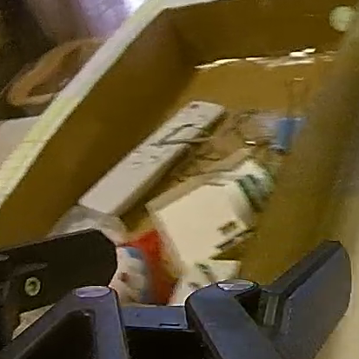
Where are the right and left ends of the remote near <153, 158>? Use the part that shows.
<218, 100> and <90, 217>
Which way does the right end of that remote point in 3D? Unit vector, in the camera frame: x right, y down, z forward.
(0.64, -0.59, 0.49)
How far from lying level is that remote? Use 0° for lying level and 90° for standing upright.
6°
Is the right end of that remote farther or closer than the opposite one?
farther
